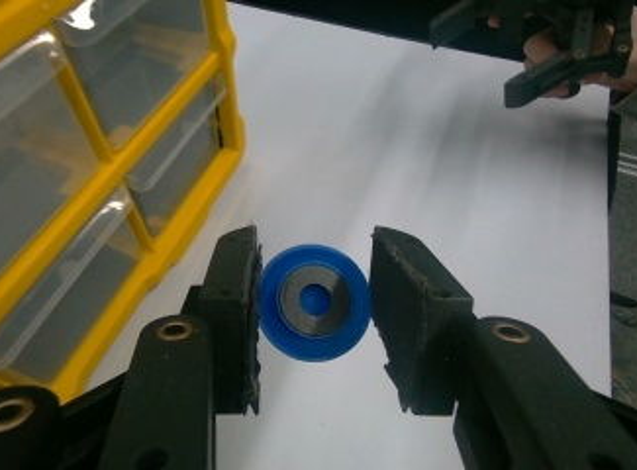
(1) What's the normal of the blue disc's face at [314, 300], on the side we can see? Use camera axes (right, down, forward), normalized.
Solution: x=0.09, y=-0.25, z=-0.96
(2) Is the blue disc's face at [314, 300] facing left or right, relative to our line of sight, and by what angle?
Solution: 5° right
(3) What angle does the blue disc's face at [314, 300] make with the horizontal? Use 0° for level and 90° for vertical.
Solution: 19°
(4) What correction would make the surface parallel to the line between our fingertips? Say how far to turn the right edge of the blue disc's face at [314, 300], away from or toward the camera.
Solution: 0°
